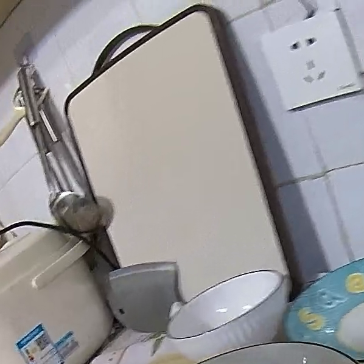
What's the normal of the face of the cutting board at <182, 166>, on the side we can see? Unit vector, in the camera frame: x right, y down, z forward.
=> x=-0.64, y=0.19, z=-0.74
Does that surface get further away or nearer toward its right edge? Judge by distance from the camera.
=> Nearer.
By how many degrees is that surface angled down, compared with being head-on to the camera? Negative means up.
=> 12
